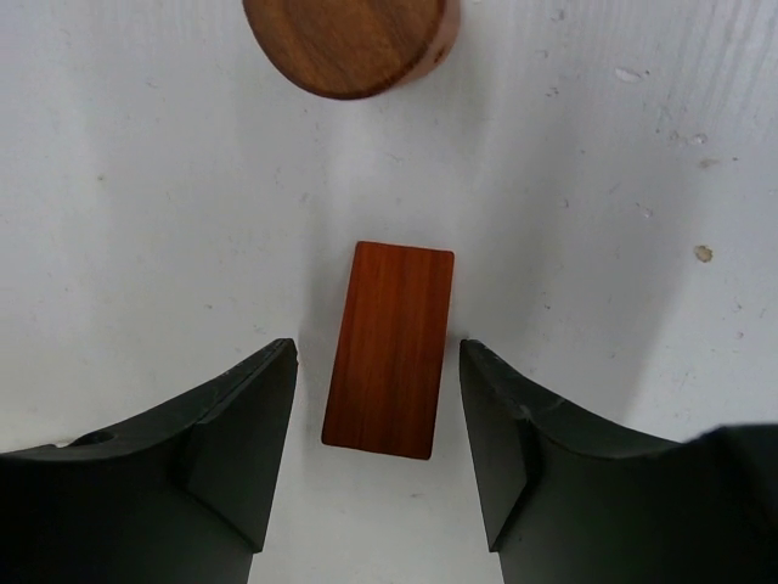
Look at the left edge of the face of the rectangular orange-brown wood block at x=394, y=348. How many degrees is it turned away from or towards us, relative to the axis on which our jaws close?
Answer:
2 deg away.
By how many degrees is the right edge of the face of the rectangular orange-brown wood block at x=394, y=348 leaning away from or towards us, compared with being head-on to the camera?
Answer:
2 deg towards.
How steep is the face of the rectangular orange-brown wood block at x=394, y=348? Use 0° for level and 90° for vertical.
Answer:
44 deg.
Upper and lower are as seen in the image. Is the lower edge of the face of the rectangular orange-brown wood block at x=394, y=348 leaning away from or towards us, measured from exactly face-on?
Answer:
Towards.
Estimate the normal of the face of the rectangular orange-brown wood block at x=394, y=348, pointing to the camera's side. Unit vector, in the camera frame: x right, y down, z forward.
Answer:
(-0.04, -0.29, -0.96)
